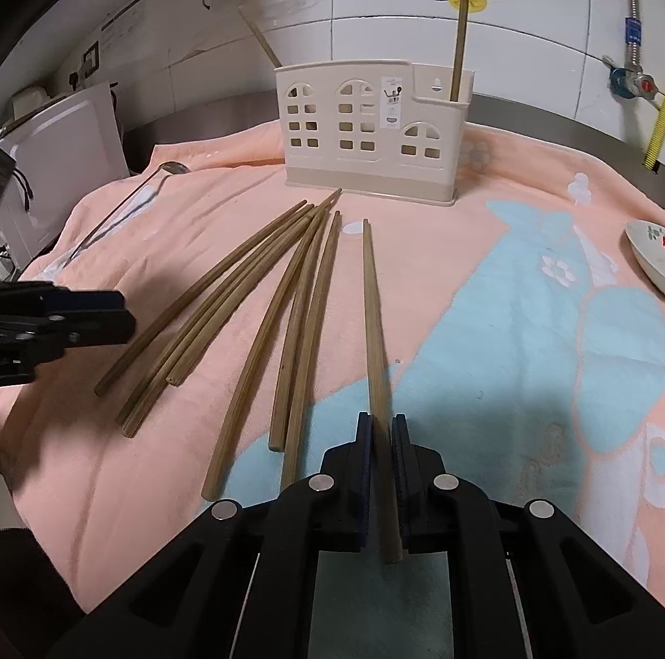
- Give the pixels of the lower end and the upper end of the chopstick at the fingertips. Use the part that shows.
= (391, 562) and (365, 219)
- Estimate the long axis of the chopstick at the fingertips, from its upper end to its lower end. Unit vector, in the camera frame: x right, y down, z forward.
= x=-0.04, y=0.72, z=-0.69
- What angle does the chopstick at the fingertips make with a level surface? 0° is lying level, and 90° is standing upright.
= 1 deg
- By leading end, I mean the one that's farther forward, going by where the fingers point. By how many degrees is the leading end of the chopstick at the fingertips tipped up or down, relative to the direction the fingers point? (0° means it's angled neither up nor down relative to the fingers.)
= 34 deg up
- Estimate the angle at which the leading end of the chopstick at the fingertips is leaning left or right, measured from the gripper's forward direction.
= 4 deg left
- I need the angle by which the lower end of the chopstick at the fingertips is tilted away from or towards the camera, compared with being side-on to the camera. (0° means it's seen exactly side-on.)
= 46 deg towards
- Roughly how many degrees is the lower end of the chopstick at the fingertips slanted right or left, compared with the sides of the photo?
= 4 deg right
